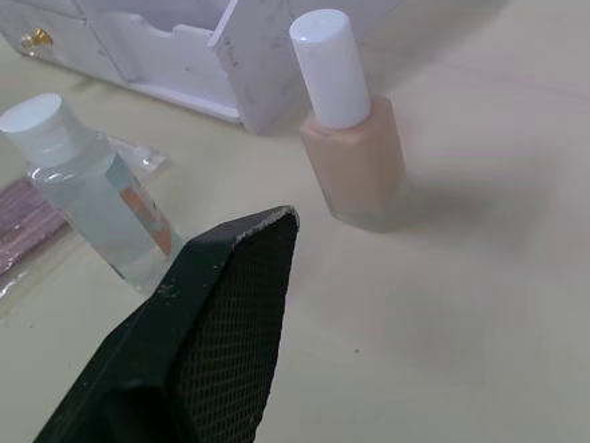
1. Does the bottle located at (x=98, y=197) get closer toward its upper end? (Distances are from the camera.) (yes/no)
yes
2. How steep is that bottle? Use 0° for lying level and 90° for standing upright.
88 deg
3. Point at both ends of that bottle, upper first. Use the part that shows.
(x=20, y=104) and (x=168, y=280)
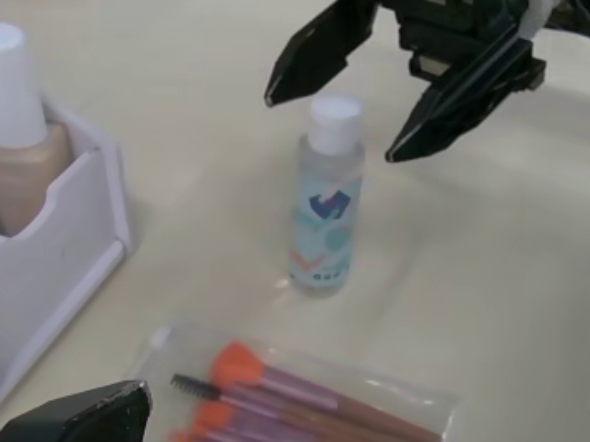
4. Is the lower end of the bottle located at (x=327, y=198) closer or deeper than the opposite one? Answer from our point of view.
deeper
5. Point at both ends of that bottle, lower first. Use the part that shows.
(x=317, y=295) and (x=338, y=94)
